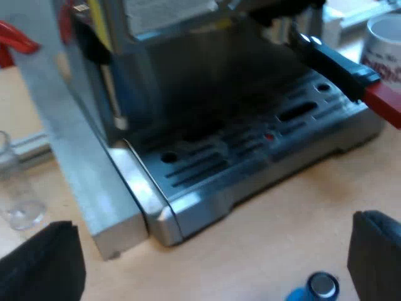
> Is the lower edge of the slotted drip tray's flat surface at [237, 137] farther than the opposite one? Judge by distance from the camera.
No.
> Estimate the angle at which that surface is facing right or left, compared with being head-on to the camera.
0 degrees.
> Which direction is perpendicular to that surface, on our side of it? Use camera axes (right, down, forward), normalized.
[-0.07, -0.70, -0.71]
